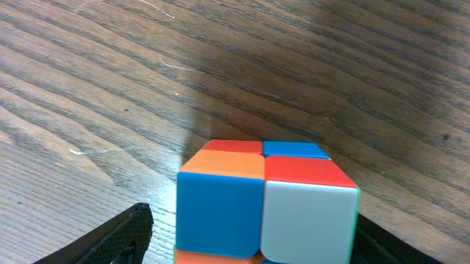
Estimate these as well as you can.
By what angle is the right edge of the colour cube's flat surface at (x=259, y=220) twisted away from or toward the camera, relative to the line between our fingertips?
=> 6° toward the camera.
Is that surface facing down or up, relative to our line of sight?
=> Down.
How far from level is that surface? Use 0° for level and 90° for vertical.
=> 1°.
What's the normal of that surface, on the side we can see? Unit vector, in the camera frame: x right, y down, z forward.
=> (-0.11, 0.14, -0.98)
